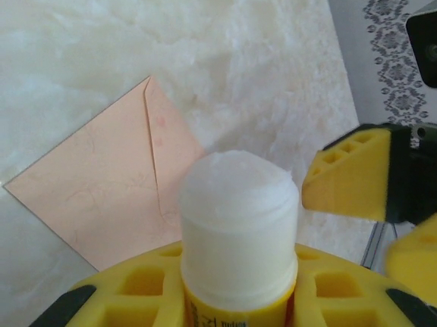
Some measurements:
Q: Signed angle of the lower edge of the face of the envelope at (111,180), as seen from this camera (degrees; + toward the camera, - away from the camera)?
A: 2
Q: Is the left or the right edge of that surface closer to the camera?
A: Left.
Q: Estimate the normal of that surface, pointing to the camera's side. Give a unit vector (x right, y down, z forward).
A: [0.71, -0.08, -0.70]
